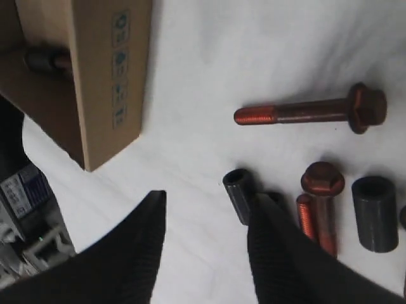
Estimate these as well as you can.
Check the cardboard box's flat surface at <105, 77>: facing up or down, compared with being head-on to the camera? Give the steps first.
Normal (right, down, forward): [0.82, 0.52, -0.24]
Result: Down
